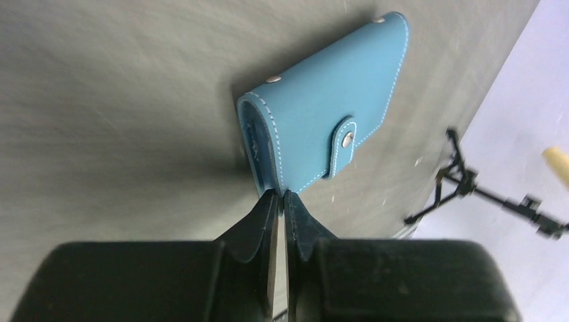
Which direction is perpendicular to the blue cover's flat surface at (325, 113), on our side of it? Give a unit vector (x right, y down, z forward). (0.70, 0.48, -0.52)
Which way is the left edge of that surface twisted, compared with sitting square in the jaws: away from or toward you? toward
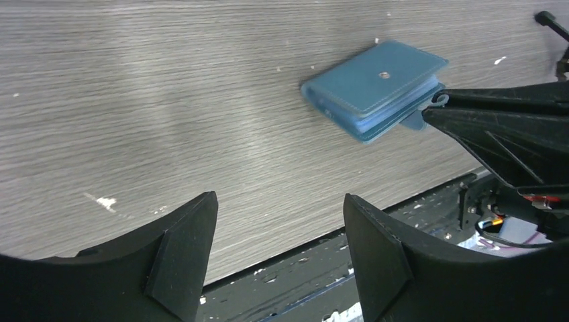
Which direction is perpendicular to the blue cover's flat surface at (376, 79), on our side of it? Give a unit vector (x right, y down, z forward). (-0.19, -0.67, -0.72)
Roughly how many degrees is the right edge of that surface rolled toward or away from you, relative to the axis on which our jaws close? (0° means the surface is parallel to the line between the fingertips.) 11 deg toward
